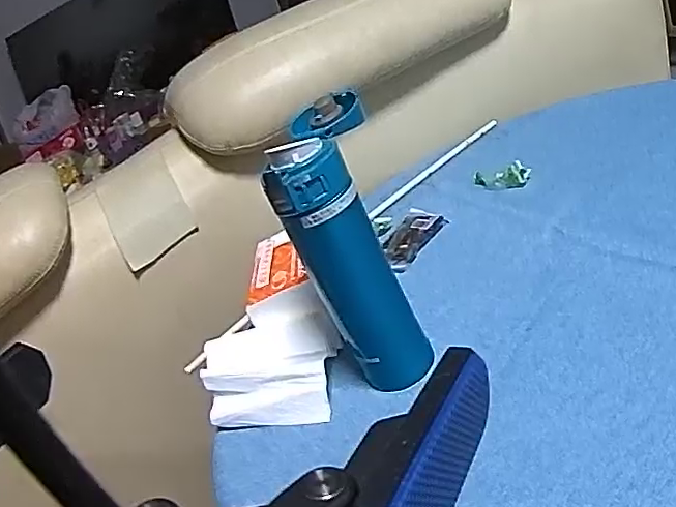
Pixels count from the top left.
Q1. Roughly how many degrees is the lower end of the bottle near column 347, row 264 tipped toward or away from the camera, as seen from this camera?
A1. away by 30 degrees

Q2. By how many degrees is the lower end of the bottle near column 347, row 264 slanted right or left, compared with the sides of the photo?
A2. right by 26 degrees

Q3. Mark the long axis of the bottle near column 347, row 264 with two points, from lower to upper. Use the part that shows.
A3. column 410, row 385 and column 292, row 139

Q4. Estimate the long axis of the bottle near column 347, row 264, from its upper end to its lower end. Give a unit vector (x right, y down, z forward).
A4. (0.39, 0.80, 0.46)

